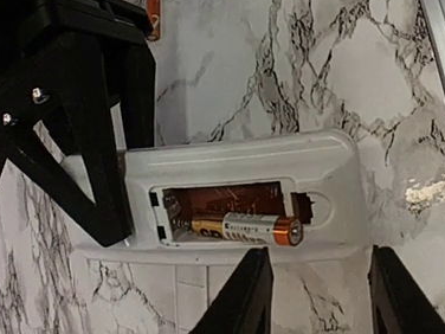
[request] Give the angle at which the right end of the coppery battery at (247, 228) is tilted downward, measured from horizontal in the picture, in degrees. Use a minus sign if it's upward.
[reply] 6
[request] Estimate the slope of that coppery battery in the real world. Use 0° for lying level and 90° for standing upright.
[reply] 2°
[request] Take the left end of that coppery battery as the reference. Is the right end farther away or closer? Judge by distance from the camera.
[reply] closer
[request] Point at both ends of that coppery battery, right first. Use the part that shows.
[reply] (303, 233) and (192, 222)
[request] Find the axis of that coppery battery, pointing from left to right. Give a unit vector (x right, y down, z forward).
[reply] [0.80, 0.01, -0.60]
